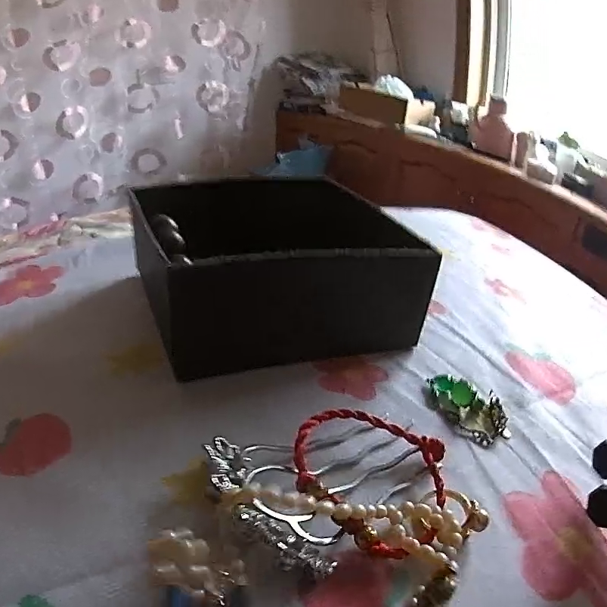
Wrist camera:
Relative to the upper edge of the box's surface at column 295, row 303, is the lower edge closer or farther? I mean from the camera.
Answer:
farther
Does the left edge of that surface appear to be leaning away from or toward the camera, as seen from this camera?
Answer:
toward
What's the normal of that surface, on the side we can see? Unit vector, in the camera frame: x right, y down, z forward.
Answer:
[0.39, 0.49, -0.78]
